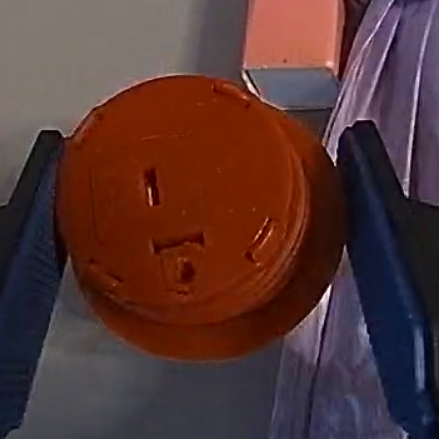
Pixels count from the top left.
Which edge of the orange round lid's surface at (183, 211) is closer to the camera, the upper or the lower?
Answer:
The lower edge
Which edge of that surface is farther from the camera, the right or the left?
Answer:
The left edge
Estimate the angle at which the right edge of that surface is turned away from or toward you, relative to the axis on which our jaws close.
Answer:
9° toward me
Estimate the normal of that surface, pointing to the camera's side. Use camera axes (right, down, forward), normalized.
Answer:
[-0.15, -0.23, -0.96]
